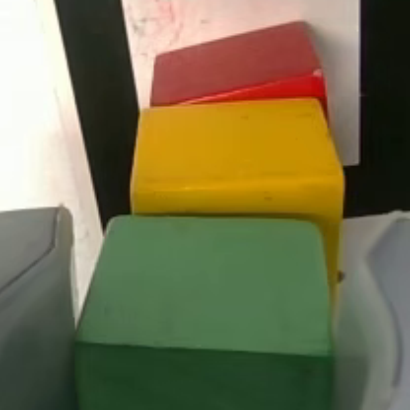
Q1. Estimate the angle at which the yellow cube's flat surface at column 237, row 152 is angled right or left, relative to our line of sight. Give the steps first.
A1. Normal (right, down, forward): x=-0.05, y=-0.85, z=-0.52
Result: 5 degrees left

